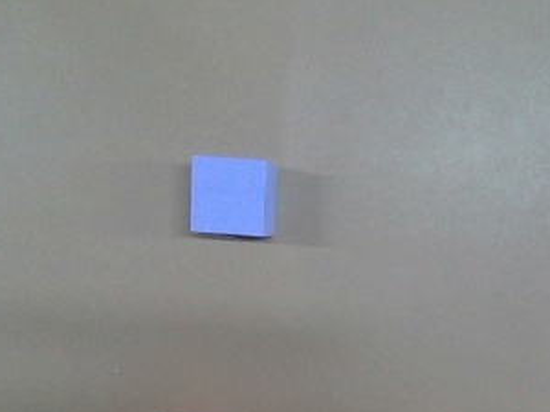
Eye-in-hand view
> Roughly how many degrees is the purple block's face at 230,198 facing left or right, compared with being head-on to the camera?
left by 13 degrees
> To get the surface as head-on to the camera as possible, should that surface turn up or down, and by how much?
turn it down by 1 degree
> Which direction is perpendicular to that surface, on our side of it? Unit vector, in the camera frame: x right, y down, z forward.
x=-0.17, y=-0.01, z=-0.98
